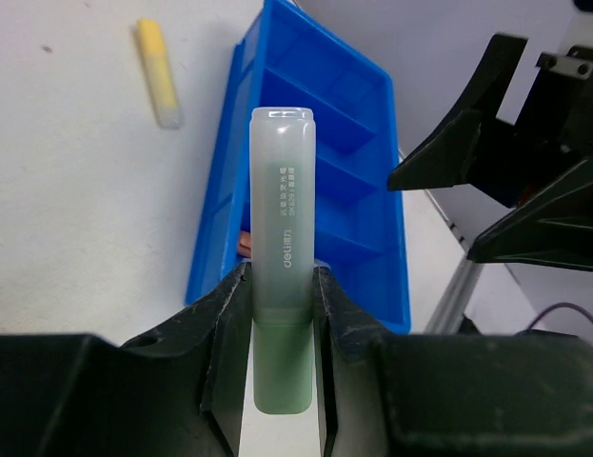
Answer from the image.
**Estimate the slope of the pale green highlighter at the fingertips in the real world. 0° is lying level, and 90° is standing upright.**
23°

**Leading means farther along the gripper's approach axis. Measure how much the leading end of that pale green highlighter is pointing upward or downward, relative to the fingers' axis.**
43° up

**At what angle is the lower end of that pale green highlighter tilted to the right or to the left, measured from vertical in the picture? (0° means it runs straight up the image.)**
1° left

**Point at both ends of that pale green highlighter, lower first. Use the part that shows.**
x=278, y=414 and x=284, y=107

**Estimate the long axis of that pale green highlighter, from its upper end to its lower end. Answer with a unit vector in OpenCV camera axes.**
(-0.02, 1.00, 0.06)

